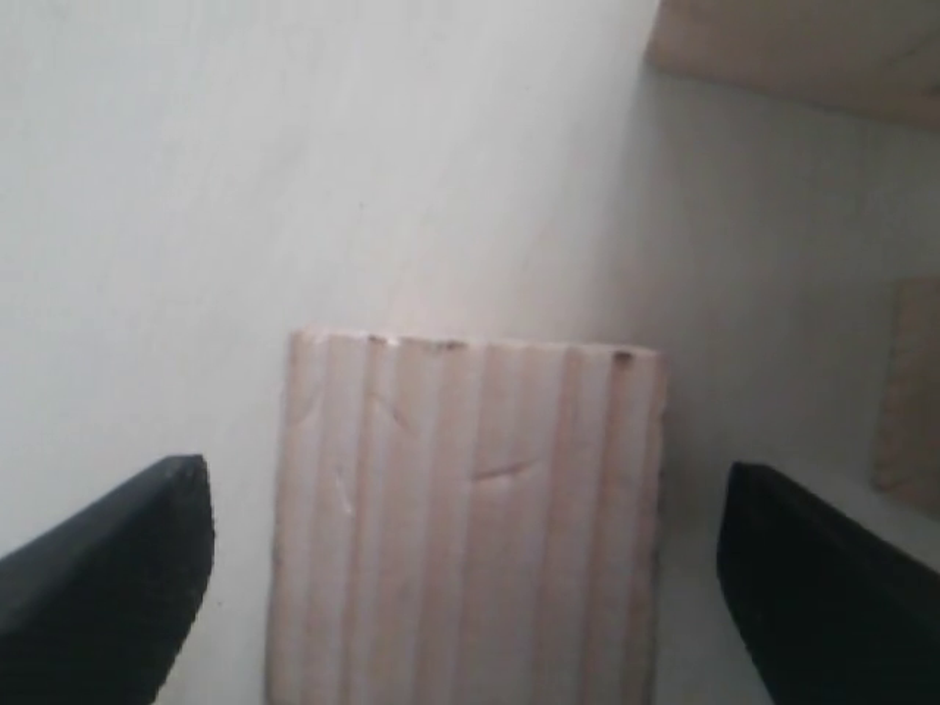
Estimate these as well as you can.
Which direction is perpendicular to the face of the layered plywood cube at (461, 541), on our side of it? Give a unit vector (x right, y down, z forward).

[-0.13, 0.02, -0.99]

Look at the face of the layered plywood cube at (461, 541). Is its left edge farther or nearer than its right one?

Farther.

